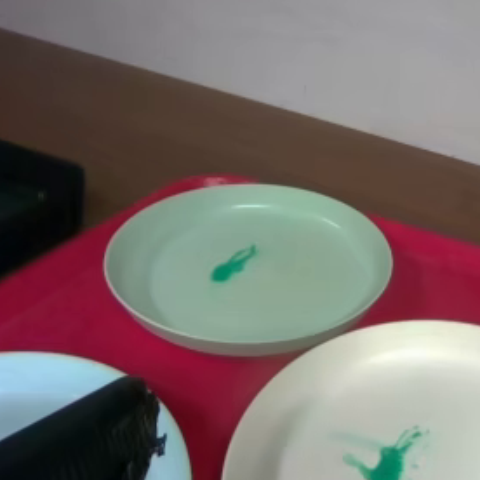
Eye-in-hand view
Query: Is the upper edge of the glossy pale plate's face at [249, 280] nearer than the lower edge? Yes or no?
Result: No
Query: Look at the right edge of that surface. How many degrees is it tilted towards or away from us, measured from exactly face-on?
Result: 0°
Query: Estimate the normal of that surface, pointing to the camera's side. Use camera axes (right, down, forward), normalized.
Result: x=0.00, y=-0.81, z=-0.58
